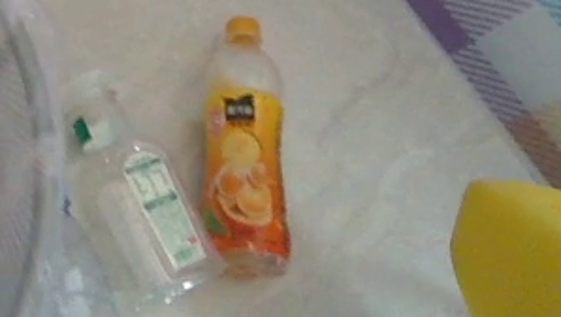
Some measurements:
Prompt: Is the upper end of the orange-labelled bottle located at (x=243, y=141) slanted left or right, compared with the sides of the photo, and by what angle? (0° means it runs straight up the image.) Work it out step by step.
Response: Ends: upper (x=237, y=17); lower (x=248, y=274)
Result: Left by 2°

